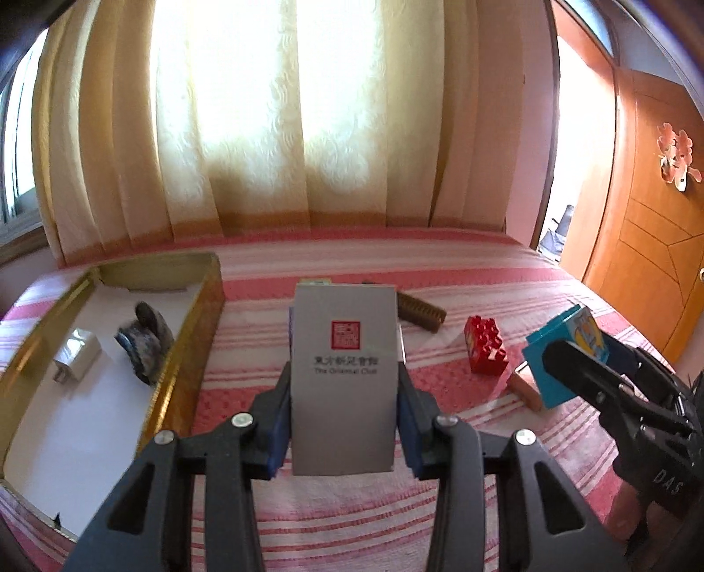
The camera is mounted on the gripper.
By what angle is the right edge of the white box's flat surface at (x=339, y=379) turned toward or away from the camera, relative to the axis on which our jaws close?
Away by 2 degrees.
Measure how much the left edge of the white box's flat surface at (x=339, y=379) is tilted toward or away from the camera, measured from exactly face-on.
Toward by 2 degrees.
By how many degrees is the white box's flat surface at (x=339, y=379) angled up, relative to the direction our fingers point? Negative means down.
26
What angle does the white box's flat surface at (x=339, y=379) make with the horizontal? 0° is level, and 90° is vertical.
45 degrees.
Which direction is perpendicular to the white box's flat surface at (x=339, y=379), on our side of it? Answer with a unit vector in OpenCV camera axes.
[0.08, -0.25, -0.97]
